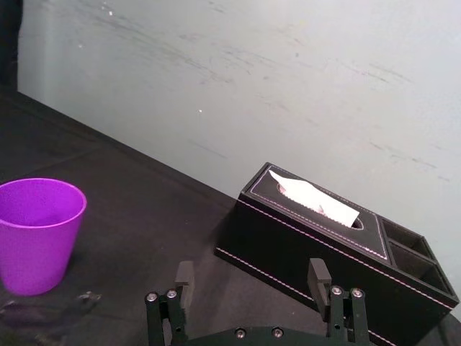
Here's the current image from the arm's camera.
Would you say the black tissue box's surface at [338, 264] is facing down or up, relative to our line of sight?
Down.
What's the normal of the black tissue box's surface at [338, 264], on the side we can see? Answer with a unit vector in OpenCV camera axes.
x=-0.35, y=0.32, z=-0.88
